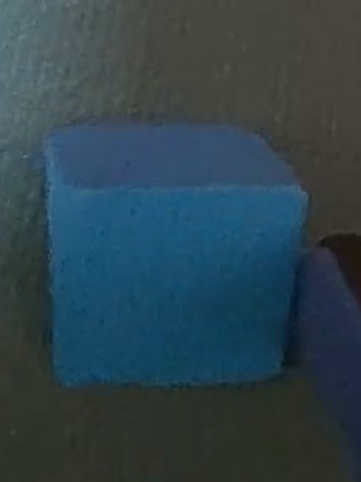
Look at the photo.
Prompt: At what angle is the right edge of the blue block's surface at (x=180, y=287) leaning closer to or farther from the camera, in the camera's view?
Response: 8 degrees farther from the camera

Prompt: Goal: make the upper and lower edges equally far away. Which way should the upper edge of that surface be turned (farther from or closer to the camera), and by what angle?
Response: turn it 29 degrees farther from the camera

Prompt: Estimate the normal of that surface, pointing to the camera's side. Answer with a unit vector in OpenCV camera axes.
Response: x=0.12, y=0.44, z=-0.89

